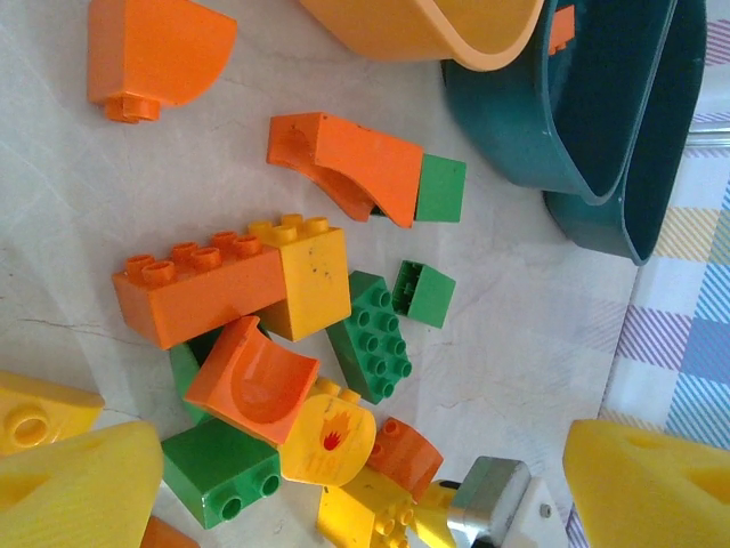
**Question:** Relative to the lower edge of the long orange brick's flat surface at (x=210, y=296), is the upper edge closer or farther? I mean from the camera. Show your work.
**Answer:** Normal (right, down, forward): (0.72, 0.15, -0.68)
Result: Closer

